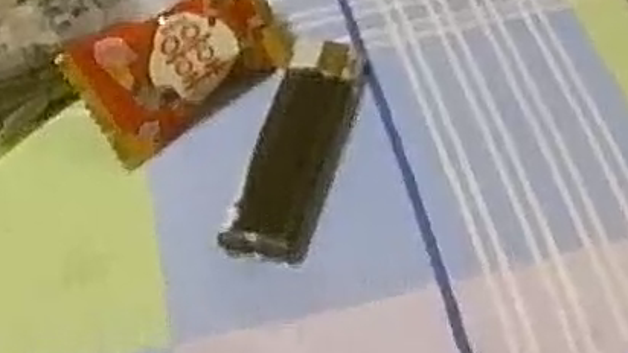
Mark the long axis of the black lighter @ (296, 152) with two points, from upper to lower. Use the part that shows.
(336, 38) and (256, 264)

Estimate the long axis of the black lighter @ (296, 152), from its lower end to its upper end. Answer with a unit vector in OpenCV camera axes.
x=0.25, y=-0.74, z=0.62

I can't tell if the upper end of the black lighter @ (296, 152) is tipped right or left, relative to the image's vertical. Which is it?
right

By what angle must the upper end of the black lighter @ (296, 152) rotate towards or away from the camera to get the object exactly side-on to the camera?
turn it towards the camera by 40°

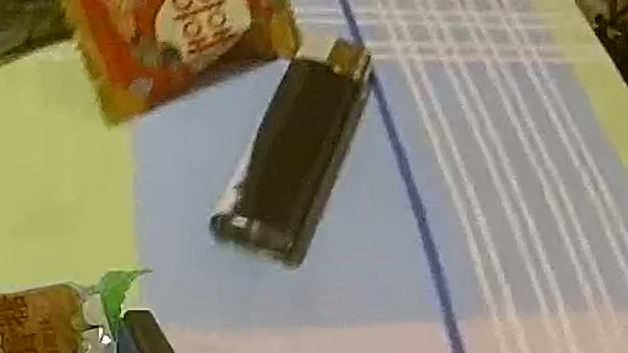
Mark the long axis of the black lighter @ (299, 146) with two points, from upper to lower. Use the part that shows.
(348, 39) and (248, 253)

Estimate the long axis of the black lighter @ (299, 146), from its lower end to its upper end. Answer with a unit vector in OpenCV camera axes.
x=0.29, y=-0.66, z=0.70

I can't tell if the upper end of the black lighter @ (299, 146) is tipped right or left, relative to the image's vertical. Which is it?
right

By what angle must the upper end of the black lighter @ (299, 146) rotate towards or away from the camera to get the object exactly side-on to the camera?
turn it towards the camera by 46°

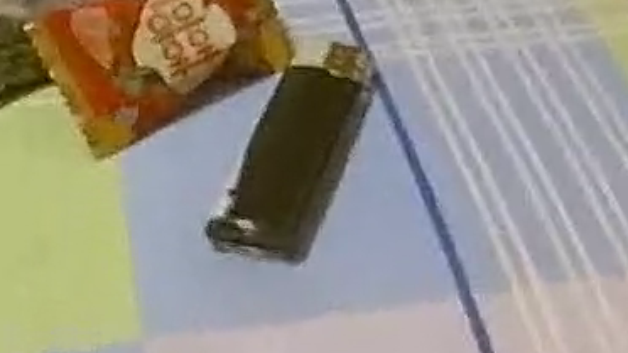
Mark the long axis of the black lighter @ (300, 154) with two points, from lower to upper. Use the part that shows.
(249, 266) and (349, 41)

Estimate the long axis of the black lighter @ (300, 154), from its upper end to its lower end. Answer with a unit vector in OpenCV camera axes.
x=-0.27, y=0.62, z=-0.73

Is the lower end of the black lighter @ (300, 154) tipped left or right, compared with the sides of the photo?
left

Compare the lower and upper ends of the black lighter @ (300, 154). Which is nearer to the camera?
lower

